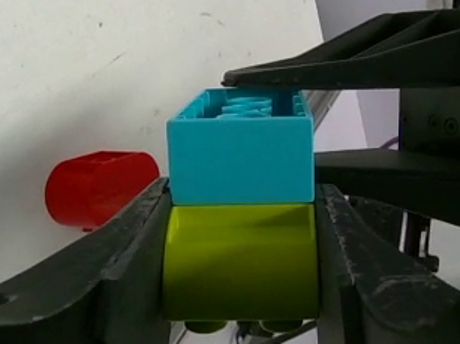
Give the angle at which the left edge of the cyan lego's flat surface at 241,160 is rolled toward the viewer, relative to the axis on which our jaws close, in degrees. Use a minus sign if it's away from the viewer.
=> -1
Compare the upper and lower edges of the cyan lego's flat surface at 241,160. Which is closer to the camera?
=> Upper.
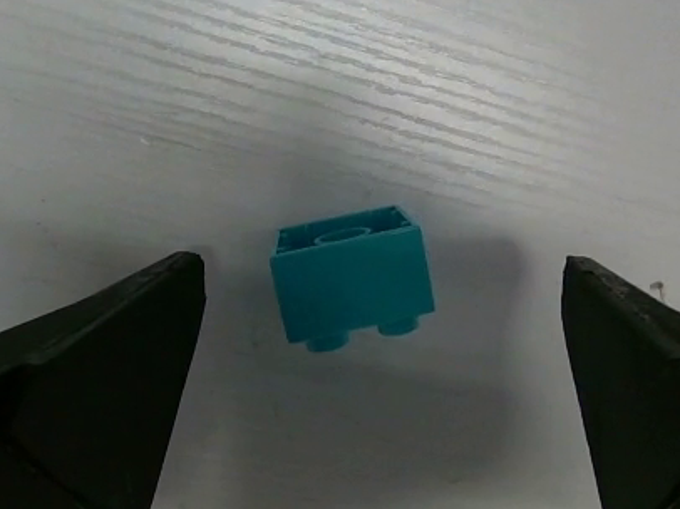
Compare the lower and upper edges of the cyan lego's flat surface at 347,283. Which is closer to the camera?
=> Upper.
